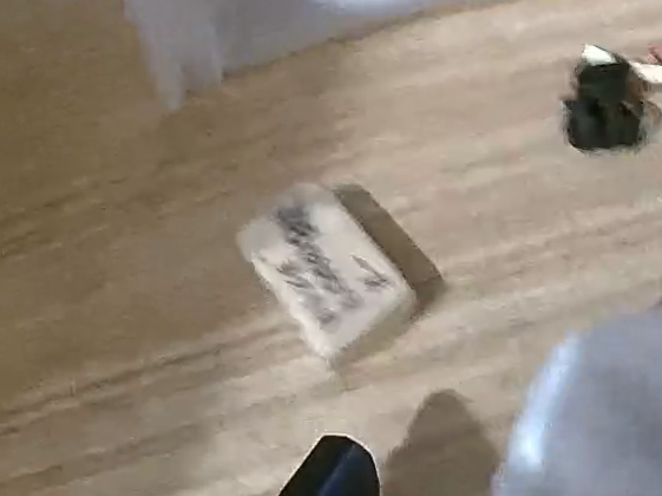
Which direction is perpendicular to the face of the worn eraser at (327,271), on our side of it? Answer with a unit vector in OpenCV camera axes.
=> x=-0.21, y=-0.56, z=-0.80
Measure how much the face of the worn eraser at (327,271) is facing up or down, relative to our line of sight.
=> up by 33 deg
